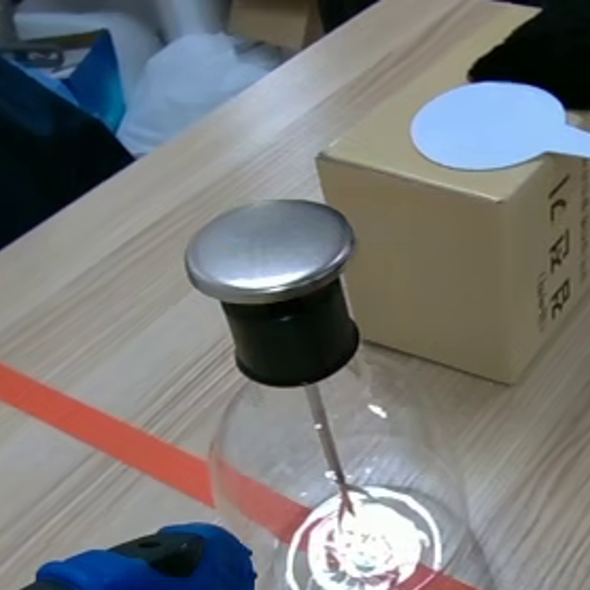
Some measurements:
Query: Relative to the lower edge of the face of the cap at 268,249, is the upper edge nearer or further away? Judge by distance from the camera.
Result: further away
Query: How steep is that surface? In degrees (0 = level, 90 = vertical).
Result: 2 degrees
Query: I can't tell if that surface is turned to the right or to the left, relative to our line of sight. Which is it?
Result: to the left
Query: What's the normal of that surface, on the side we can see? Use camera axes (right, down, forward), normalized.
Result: (-0.22, -0.78, -0.59)
